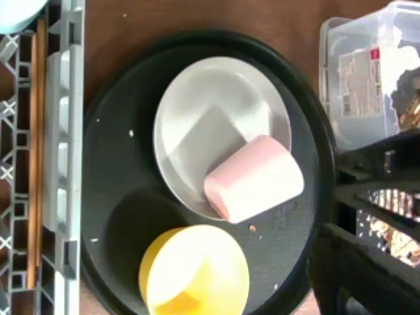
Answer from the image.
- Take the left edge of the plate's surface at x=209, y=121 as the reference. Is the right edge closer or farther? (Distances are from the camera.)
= farther
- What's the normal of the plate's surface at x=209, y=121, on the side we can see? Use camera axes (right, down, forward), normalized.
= [0.57, 0.05, -0.82]
